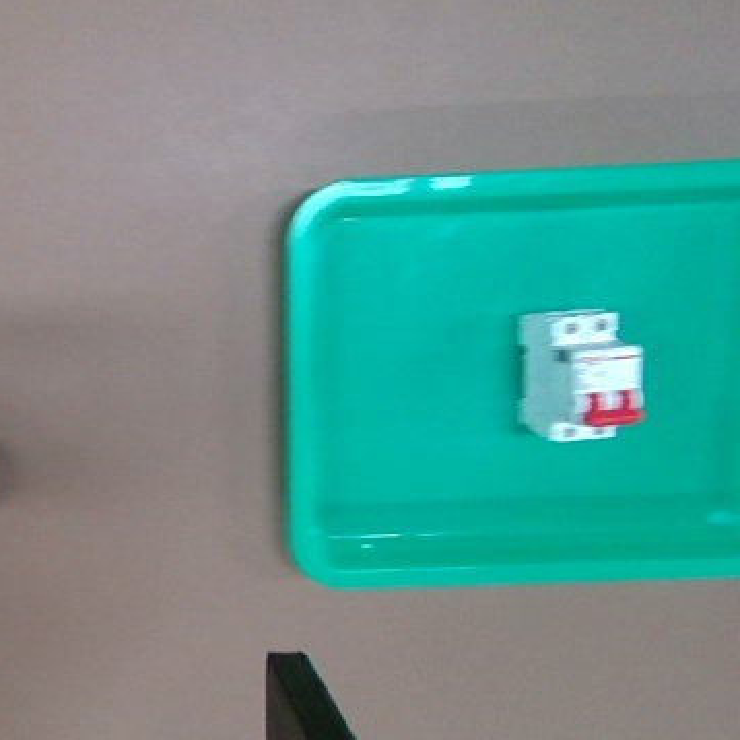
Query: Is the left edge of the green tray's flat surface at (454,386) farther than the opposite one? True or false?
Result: False
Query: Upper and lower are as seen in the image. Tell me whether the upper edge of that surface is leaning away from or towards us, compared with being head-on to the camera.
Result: Towards
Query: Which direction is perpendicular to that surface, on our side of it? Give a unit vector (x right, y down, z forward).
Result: x=0.29, y=0.19, z=-0.94
